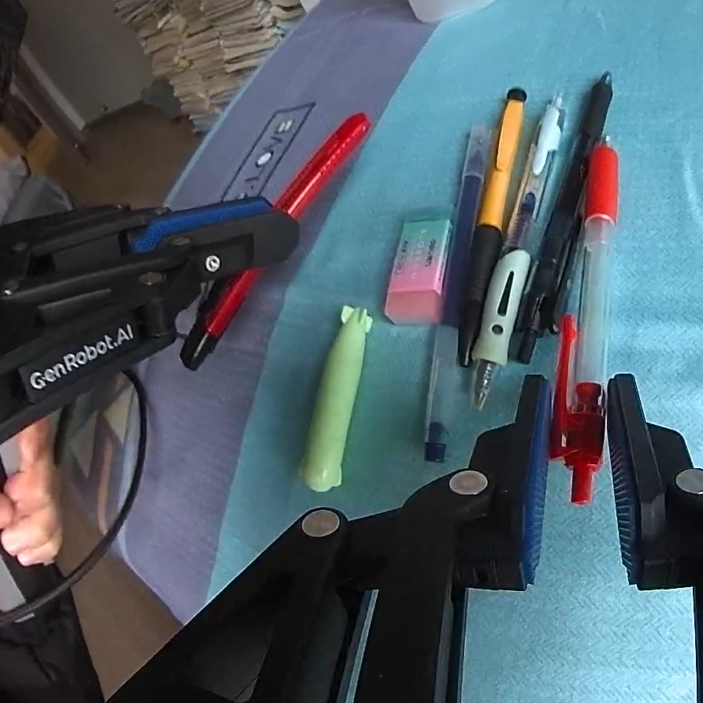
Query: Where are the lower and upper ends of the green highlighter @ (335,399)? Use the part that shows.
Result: (317,491) and (359,307)
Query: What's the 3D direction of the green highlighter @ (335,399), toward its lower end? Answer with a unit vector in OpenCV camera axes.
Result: x=-0.26, y=0.93, z=-0.27
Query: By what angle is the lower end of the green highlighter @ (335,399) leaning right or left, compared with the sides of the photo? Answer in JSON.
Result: {"direction": "left", "degrees": 13}
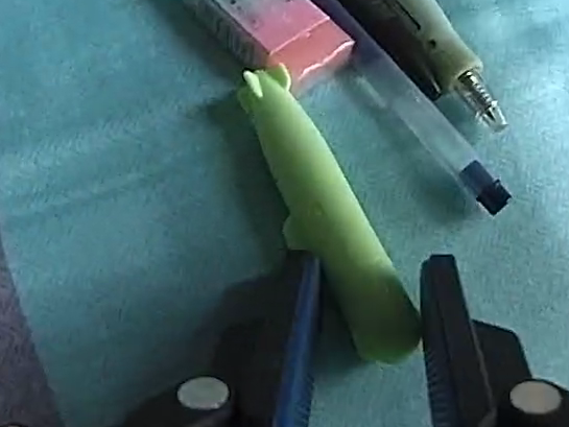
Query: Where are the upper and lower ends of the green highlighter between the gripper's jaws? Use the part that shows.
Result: (257,66) and (400,360)
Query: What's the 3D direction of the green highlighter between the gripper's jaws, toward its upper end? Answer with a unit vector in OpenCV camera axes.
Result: x=-0.40, y=-0.88, z=0.27
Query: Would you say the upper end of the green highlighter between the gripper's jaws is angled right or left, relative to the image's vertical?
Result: Left.
